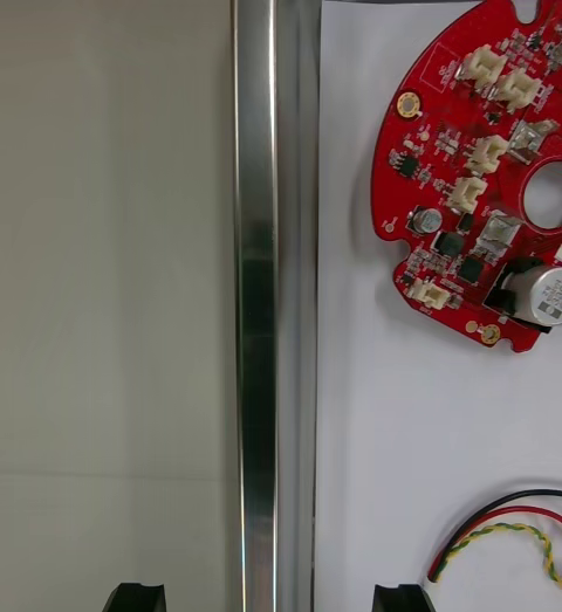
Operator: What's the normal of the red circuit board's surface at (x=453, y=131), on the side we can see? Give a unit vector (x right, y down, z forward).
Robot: (0.10, 0.14, -0.99)
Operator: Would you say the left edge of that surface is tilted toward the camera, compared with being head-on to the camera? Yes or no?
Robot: yes
